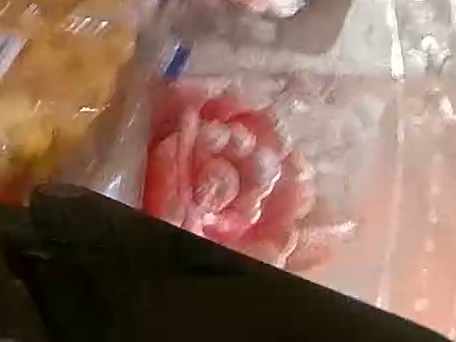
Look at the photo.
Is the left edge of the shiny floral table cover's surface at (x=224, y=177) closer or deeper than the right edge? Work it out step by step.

Normal (right, down, forward): (0.15, -0.38, -0.91)
Result: closer

